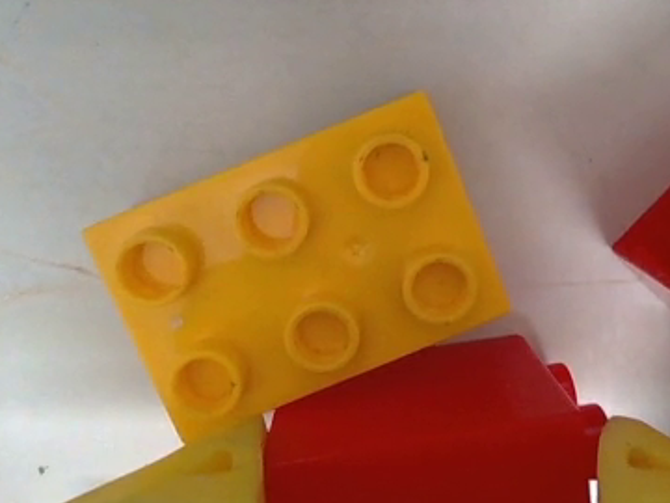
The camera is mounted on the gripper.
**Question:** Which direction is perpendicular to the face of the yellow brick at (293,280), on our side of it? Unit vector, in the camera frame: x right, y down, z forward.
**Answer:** [-0.06, 0.19, -0.98]

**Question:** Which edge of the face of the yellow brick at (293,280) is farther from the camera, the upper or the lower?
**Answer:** lower

